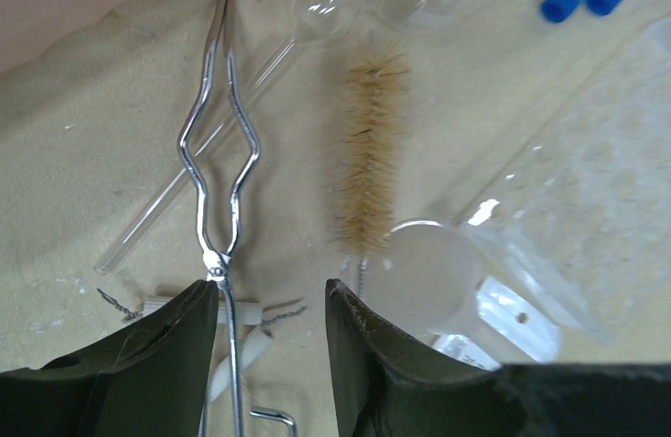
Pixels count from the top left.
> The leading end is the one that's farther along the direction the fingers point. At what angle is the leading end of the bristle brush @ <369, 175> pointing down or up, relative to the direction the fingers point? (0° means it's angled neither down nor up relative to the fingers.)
up by 53°
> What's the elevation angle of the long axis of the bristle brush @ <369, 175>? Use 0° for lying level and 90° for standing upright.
0°
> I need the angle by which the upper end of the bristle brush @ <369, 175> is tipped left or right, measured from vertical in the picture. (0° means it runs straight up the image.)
right by 6°
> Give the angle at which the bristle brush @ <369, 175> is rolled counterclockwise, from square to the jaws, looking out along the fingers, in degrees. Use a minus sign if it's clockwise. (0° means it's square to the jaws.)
-5
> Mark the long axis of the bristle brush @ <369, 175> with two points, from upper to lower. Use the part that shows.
<383, 46> and <355, 294>
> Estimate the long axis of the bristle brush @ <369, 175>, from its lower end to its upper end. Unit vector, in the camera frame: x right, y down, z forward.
[0.10, -0.98, -0.16]
